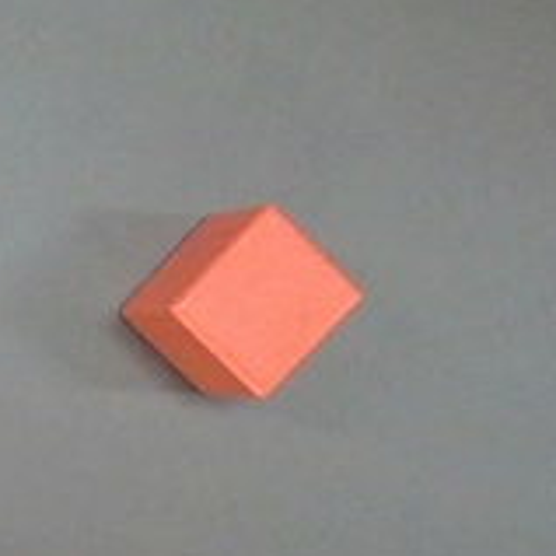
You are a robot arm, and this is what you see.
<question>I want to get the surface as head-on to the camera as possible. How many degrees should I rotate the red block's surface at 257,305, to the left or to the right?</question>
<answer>turn it left by 24 degrees</answer>
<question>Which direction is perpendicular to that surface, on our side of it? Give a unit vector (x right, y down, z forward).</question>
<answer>(0.42, -0.01, -0.91)</answer>
